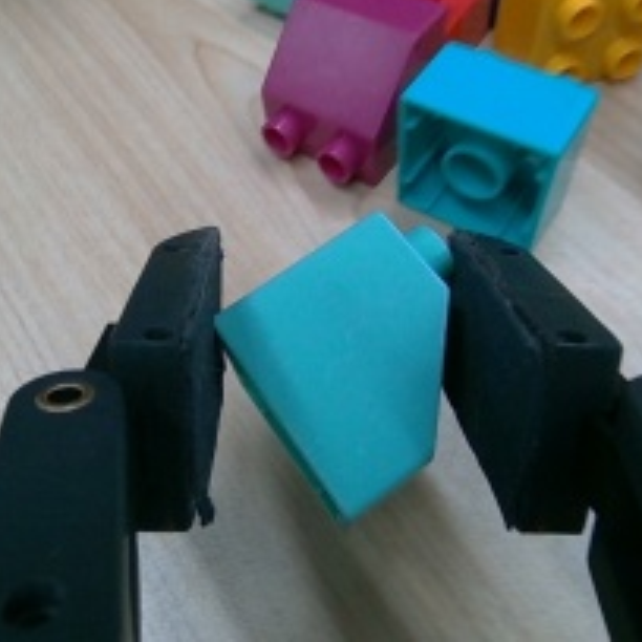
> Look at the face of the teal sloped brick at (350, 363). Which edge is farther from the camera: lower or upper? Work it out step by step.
Normal (right, down, forward): x=0.02, y=-0.26, z=-0.96
Result: the upper edge
